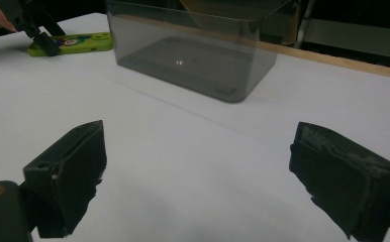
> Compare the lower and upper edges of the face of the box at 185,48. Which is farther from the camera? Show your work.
Normal (right, down, forward): [-0.51, 0.52, -0.68]
Result: Lower
